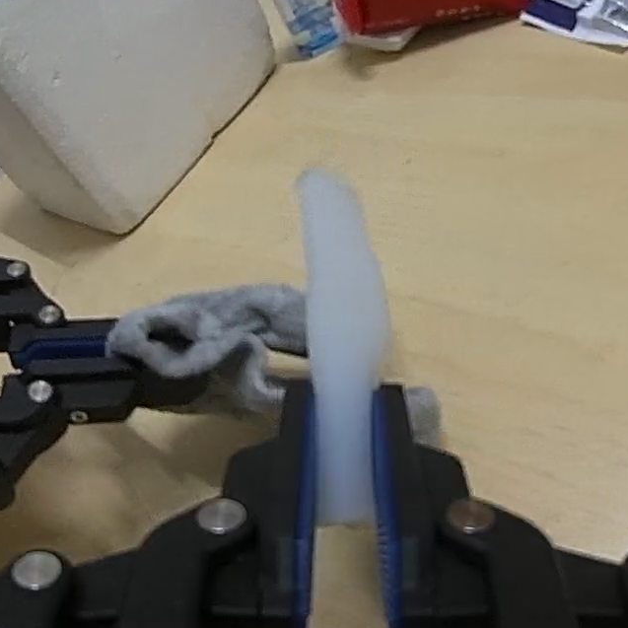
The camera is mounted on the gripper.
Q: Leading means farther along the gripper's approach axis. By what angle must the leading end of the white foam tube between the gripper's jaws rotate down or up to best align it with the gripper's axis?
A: turn it down by 32°
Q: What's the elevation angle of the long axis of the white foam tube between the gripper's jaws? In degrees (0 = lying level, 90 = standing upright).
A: 3°
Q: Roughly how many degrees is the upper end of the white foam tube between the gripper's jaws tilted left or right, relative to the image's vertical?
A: left by 2°
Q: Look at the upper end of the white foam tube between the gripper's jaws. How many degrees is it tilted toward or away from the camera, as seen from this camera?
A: away by 37°
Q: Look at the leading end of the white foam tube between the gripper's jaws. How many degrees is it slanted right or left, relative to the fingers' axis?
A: left by 2°
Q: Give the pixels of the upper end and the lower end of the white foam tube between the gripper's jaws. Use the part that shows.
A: (337, 167) and (352, 523)
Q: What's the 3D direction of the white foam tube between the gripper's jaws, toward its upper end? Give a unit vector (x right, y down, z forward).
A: (0.00, -0.80, 0.60)
